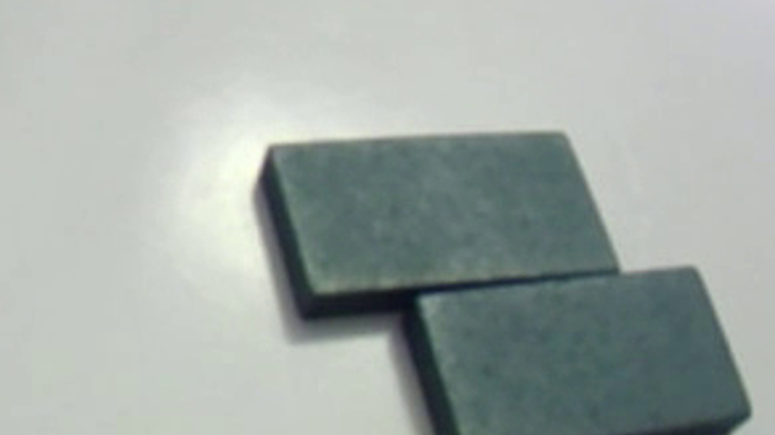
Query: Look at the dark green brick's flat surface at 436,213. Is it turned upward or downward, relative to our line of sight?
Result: Up.
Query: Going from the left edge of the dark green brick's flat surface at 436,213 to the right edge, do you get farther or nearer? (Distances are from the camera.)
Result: Farther.
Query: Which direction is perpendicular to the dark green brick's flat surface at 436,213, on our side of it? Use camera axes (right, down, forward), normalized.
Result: (0.30, -0.53, -0.79)
